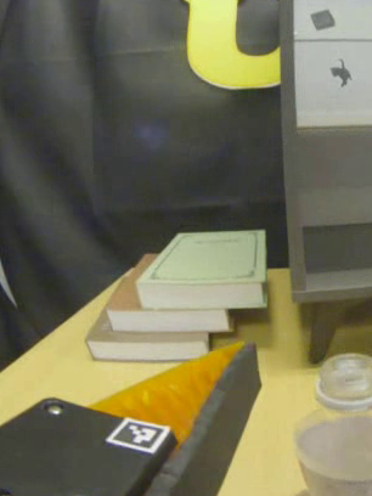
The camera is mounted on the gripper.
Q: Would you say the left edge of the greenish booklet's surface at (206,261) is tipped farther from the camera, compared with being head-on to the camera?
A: yes
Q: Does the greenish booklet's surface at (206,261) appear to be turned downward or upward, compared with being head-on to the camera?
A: upward
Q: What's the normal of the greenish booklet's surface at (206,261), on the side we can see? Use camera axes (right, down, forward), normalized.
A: x=-0.12, y=-0.94, z=-0.32
